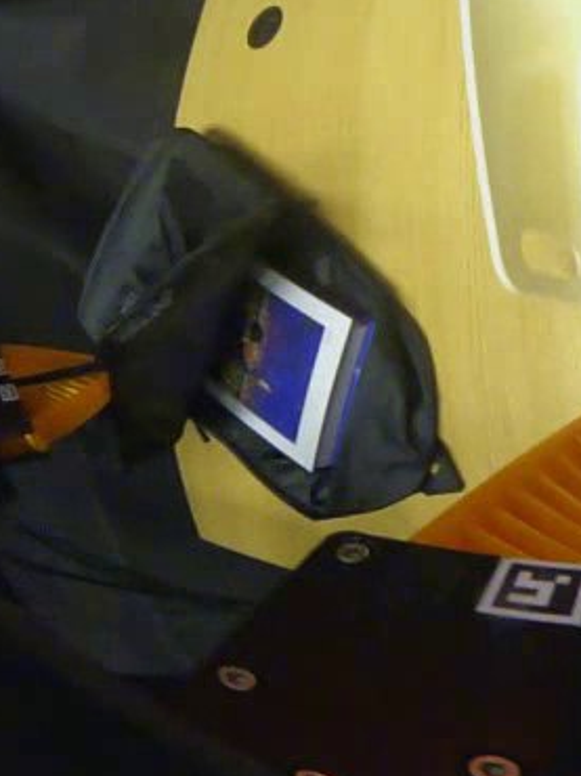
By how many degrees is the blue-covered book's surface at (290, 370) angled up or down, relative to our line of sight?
8° down
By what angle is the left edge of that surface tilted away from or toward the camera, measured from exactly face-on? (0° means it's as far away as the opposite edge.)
48° away from the camera
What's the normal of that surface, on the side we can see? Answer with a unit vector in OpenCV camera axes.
x=-0.74, y=0.12, z=-0.67
